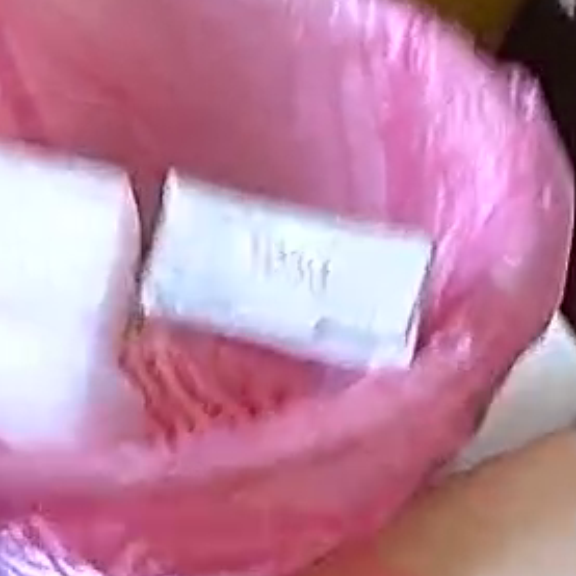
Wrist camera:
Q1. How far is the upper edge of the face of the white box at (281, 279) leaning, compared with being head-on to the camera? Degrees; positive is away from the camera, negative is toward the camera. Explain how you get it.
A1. Normal (right, down, forward): (-0.07, -0.42, -0.90)
Result: 26

